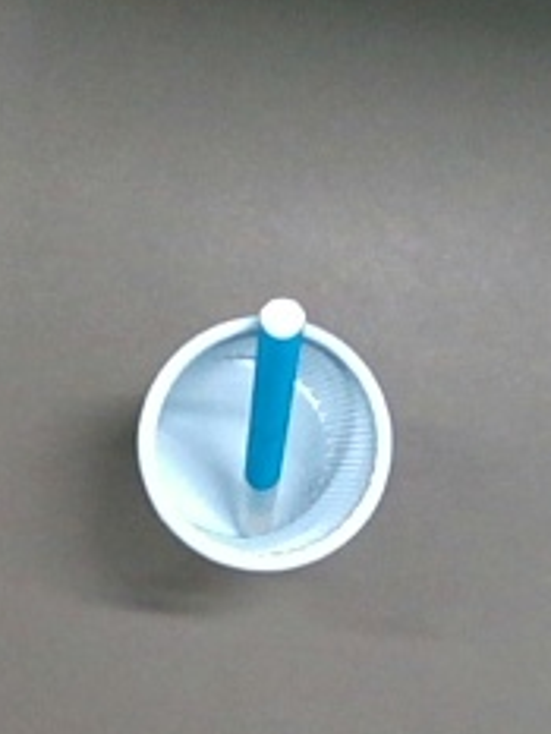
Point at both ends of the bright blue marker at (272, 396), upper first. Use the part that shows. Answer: (284, 300) and (261, 490)
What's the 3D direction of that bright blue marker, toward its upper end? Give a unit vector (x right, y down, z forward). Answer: x=0.07, y=-0.61, z=-0.79
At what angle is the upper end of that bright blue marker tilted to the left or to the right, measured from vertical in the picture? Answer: 7 degrees to the right
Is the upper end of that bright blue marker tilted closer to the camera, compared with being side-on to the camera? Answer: yes
